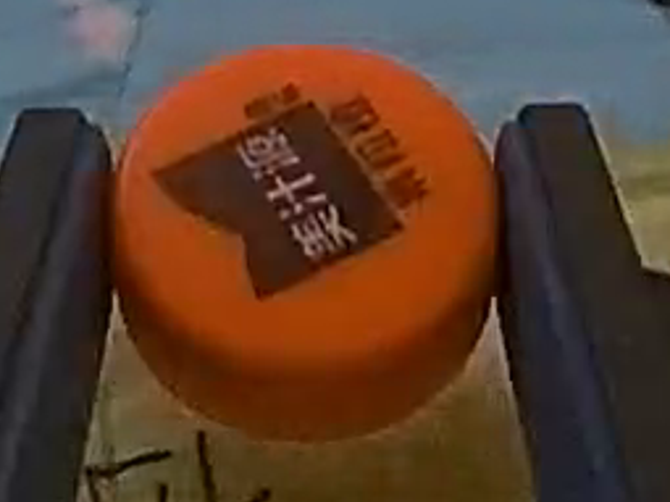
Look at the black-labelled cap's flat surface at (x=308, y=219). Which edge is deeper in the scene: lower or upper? Upper
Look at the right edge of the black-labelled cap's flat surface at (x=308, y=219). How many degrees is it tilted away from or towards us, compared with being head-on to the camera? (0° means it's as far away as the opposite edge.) 0°
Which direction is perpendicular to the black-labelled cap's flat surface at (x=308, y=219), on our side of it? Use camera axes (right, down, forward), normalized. (0.02, -0.47, -0.88)
